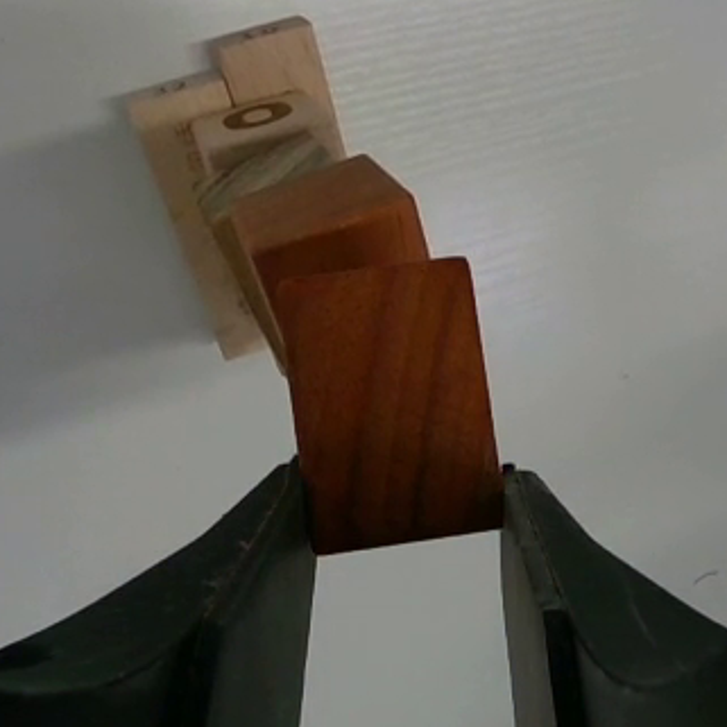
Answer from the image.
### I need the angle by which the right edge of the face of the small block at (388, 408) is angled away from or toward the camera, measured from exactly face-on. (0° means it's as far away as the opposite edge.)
4 degrees away from the camera.

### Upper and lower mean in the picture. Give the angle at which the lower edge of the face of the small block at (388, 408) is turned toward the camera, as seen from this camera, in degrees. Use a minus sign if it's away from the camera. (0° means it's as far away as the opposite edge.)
0

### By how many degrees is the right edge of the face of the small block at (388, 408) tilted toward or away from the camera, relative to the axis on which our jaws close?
8 degrees away from the camera.

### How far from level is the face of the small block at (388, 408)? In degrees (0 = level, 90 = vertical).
33 degrees.

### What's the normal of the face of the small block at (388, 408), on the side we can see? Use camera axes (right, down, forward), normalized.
[0.04, -0.05, -1.00]

